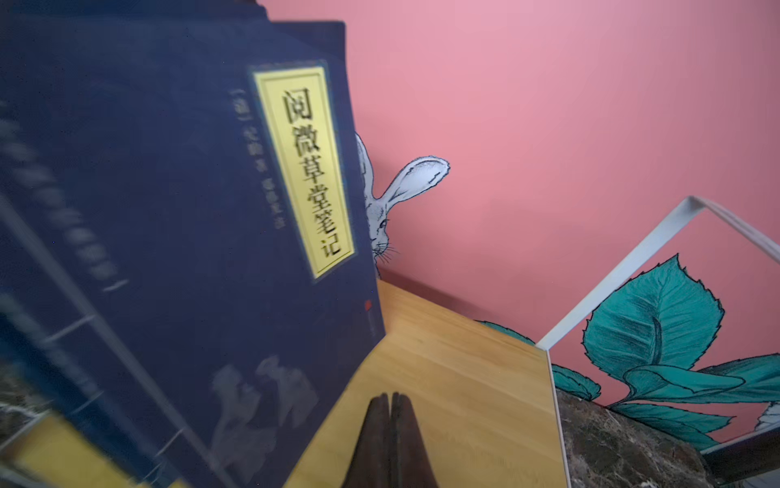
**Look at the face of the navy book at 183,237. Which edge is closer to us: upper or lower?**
The upper edge.

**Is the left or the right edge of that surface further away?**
The right edge.

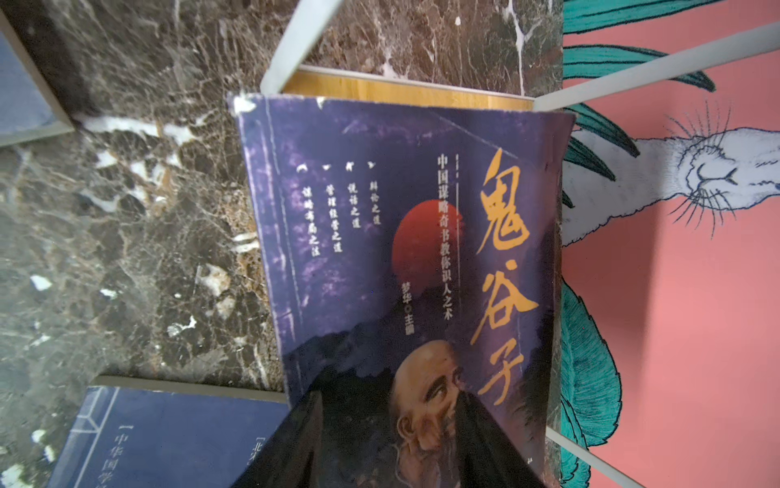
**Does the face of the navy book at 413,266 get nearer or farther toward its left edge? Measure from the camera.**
Nearer.

